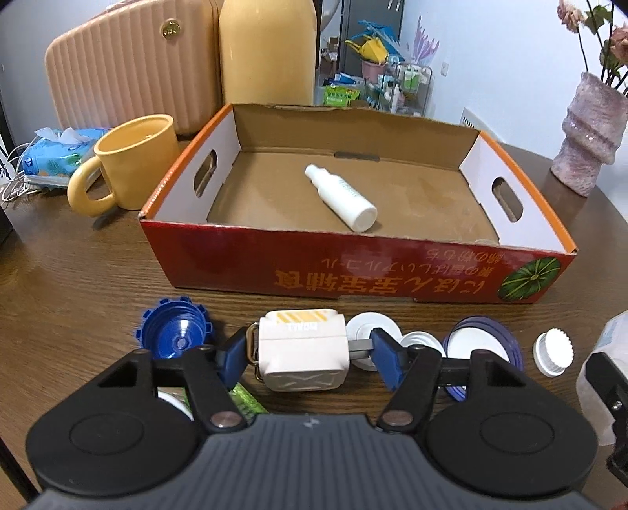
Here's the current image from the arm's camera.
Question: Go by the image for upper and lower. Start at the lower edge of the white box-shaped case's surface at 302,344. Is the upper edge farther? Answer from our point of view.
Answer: Yes

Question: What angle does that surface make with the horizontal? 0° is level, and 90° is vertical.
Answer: 7 degrees

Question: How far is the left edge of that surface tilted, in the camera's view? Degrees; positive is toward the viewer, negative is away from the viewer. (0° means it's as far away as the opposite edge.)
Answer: 0

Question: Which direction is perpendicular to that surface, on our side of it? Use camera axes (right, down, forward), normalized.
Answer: x=0.03, y=-0.58, z=-0.81

